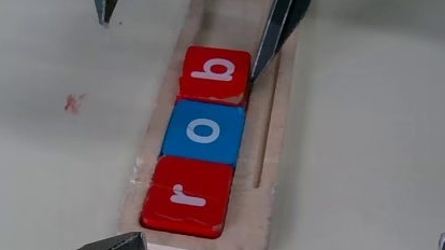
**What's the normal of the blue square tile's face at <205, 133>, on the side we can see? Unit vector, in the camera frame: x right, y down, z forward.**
[0.03, -0.63, -0.77]

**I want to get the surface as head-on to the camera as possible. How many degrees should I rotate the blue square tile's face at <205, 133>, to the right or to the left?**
0 deg.

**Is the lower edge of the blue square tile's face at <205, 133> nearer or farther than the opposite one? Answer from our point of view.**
Nearer.

